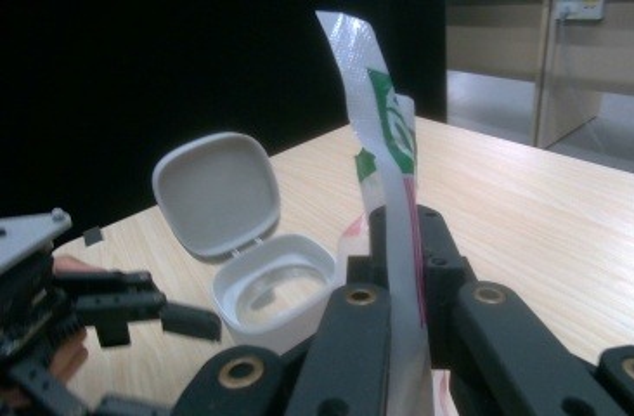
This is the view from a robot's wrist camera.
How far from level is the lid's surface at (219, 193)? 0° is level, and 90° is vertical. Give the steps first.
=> Normal (right, down, forward): [0.55, 0.31, -0.78]
Up: [-0.21, -0.83, -0.53]
Result: 88 deg
